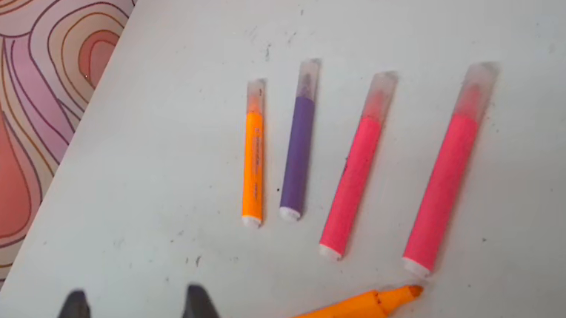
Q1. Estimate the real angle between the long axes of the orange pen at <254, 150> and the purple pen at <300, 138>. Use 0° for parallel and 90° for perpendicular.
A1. 11 degrees.

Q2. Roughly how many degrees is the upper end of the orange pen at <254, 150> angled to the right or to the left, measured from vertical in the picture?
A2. 1 degree to the right.

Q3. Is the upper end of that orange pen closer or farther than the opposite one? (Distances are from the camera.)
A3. Farther.

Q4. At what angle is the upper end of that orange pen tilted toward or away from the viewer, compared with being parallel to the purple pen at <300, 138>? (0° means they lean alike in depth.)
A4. 7 degrees away from the viewer.

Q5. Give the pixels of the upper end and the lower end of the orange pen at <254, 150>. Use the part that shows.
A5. <255, 79> and <252, 226>

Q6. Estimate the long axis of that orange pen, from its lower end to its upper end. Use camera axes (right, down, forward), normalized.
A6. (0.01, -0.85, 0.53)

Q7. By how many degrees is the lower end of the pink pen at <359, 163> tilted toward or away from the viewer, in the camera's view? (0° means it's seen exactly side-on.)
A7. 20 degrees toward the viewer.

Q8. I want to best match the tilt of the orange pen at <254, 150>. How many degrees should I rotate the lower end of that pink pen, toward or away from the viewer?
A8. Turn it 12 degrees toward the viewer.

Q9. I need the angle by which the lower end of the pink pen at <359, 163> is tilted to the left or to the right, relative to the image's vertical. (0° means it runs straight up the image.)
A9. 18 degrees to the left.

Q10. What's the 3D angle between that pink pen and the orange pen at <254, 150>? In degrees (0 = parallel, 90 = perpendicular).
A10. 26 degrees.

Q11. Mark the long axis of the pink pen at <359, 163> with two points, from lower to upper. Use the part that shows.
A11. <328, 256> and <388, 71>

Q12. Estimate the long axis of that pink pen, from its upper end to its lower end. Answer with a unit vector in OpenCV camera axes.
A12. (-0.38, 0.88, -0.28)

